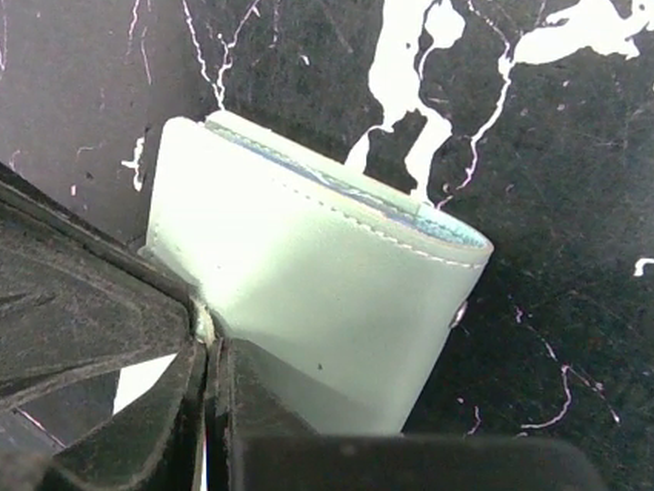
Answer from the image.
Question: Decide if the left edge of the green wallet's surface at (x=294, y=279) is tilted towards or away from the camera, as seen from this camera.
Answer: Away

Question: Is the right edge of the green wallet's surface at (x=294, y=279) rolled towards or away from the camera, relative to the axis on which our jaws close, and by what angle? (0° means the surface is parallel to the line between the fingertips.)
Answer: Towards by 35 degrees

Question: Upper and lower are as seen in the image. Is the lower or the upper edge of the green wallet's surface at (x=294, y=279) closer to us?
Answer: Upper

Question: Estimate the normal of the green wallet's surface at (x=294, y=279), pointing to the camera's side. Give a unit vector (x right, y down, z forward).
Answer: x=-0.43, y=0.24, z=-0.87

